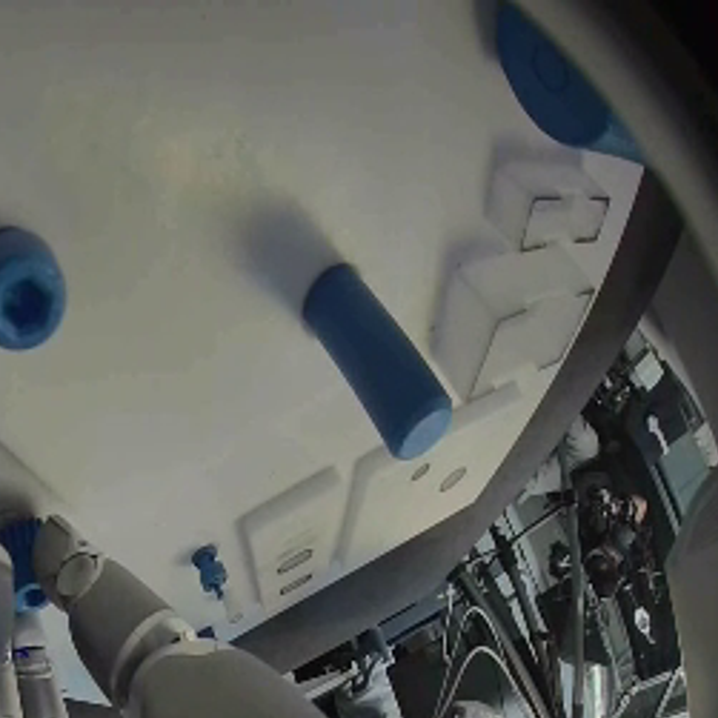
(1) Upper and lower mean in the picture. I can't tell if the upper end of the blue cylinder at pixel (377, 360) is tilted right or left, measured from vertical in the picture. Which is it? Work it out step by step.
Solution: Ends: upper (314, 283); lower (433, 444)
Result: left
